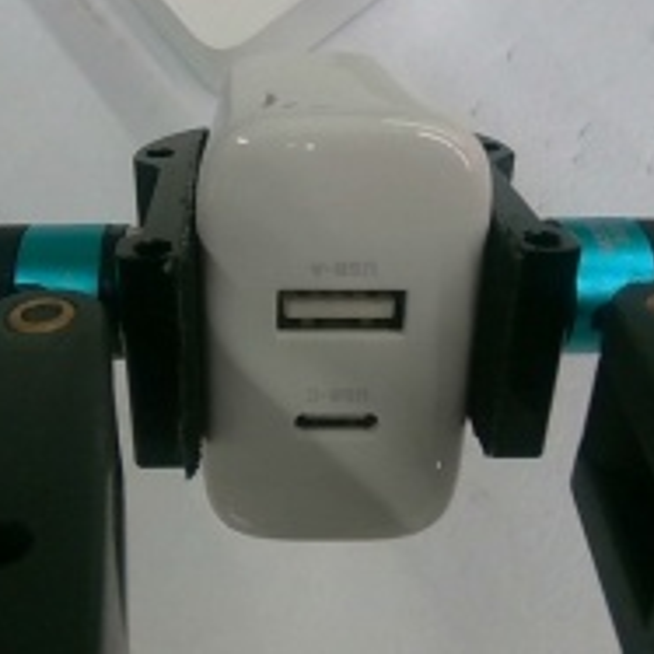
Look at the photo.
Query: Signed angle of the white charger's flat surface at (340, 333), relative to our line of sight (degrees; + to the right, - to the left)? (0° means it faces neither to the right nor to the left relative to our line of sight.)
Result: 5
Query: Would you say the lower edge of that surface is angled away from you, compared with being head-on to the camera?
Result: yes
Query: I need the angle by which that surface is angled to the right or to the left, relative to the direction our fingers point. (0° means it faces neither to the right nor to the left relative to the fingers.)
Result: 1 degree left
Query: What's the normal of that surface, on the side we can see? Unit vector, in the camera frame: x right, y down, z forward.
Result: x=0.07, y=0.41, z=-0.91
